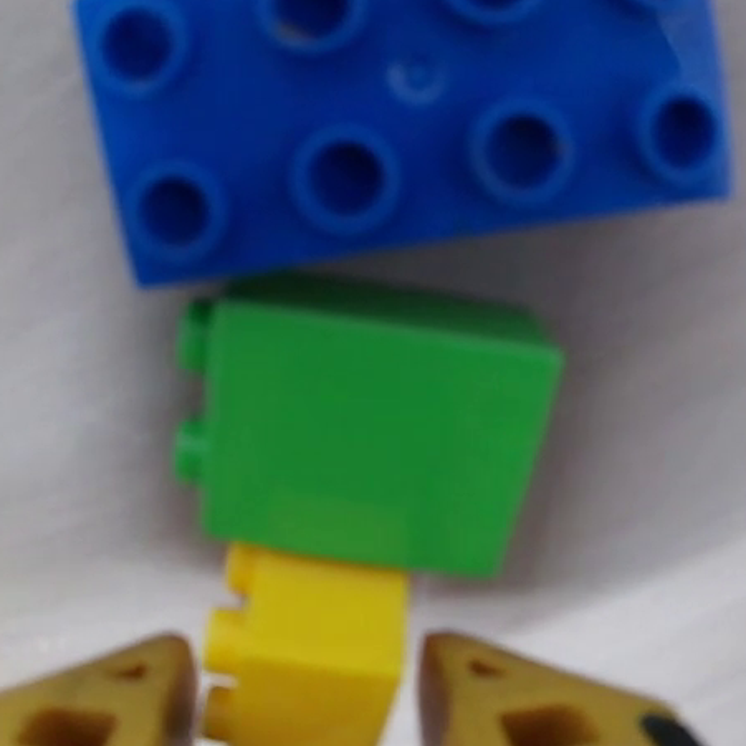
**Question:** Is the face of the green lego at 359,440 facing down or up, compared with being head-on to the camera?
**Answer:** down

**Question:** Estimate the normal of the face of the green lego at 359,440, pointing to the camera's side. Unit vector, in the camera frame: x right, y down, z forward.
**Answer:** [-0.03, 0.40, -0.92]

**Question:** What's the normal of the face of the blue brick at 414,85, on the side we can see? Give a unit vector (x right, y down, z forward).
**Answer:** [-0.07, 0.39, -0.92]

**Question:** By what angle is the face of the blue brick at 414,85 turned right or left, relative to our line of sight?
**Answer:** 0°

